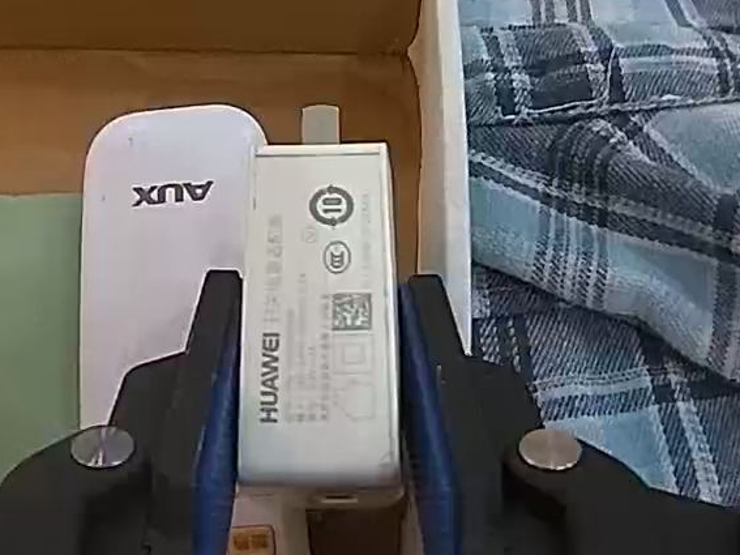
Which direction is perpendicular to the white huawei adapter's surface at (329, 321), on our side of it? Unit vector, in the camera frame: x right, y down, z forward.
x=0.01, y=-0.35, z=-0.94
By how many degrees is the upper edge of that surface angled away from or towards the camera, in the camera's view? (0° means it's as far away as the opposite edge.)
17° away
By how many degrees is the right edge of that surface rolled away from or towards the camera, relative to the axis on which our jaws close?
3° towards
